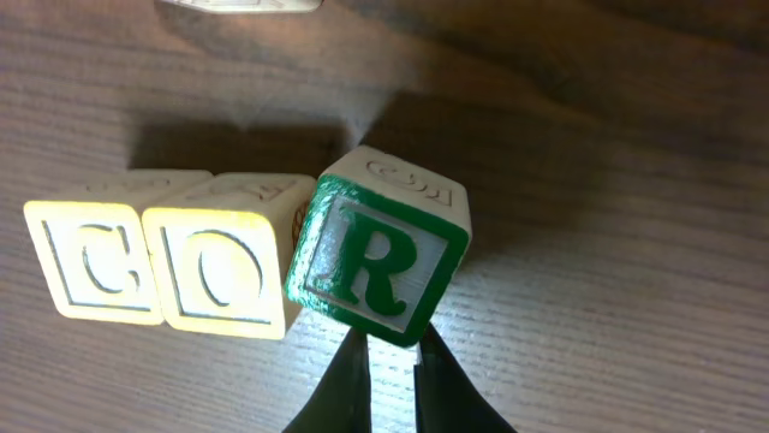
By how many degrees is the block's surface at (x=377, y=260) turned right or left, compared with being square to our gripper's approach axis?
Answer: 5 degrees left
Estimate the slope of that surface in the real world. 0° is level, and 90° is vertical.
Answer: 7 degrees
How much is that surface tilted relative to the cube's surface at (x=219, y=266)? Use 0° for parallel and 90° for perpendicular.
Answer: 5 degrees
